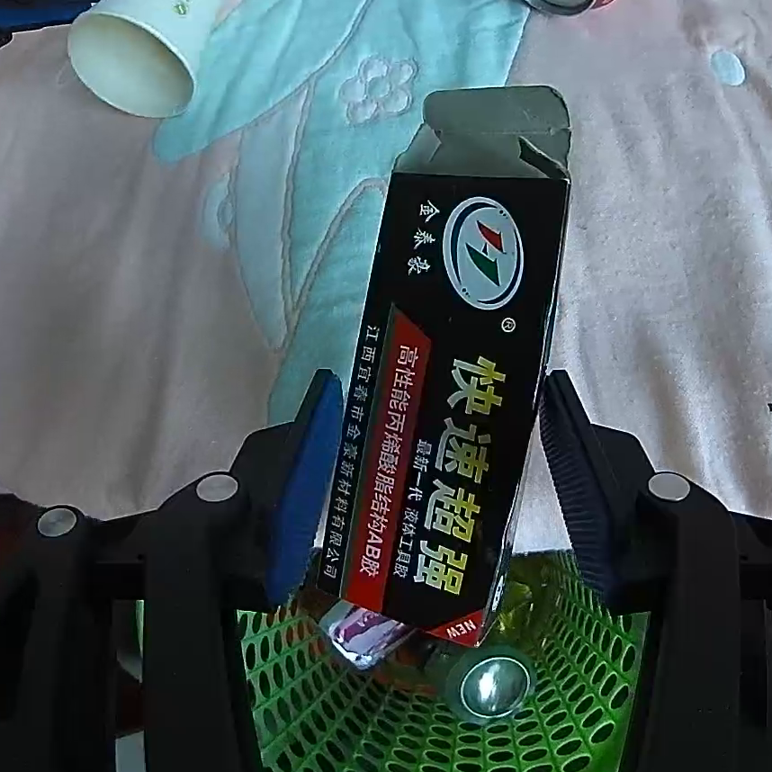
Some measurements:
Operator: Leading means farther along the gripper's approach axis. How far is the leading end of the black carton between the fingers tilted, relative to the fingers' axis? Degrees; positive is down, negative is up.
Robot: -70
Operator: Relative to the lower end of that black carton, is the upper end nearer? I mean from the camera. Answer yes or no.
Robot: yes
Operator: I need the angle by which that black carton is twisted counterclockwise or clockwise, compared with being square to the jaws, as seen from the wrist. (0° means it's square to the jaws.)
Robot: 11° clockwise
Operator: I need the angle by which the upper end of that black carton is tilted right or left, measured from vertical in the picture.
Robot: 11° right
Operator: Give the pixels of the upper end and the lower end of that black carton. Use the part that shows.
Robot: [502, 78] and [398, 636]
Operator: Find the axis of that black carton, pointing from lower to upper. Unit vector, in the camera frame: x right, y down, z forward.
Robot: (0.17, -0.97, -0.18)
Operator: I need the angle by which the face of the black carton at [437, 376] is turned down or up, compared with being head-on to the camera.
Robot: 5° down
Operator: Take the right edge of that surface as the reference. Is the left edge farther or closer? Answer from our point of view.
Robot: farther
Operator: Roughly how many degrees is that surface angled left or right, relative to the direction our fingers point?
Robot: 20° left
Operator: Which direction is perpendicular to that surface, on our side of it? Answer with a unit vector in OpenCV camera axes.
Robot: (-0.40, 0.10, -0.91)
